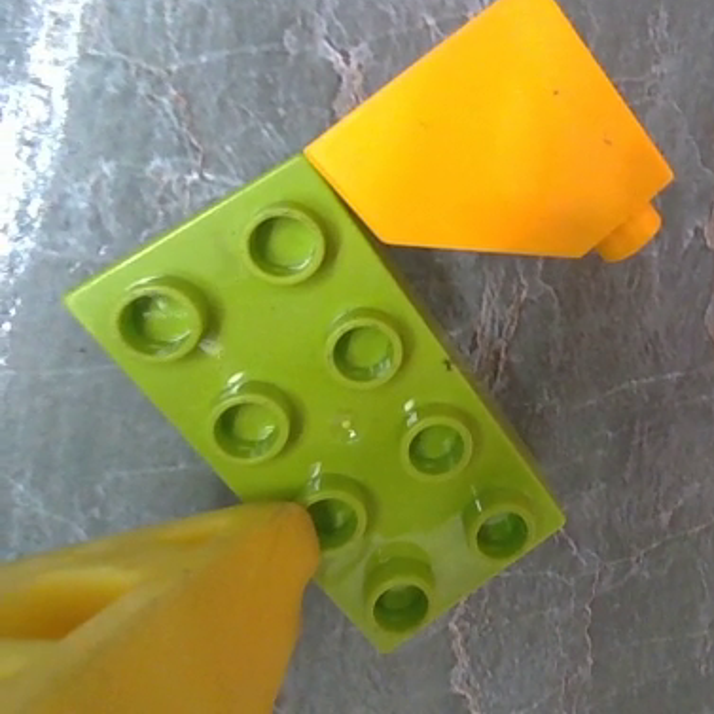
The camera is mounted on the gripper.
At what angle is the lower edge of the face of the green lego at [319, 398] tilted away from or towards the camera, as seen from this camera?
24 degrees away from the camera
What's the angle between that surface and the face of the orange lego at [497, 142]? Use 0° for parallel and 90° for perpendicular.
2 degrees
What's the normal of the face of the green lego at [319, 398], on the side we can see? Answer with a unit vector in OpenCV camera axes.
(-0.01, 0.37, -0.93)
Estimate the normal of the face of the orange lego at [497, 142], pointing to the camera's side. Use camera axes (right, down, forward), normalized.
(0.01, 0.33, -0.94)
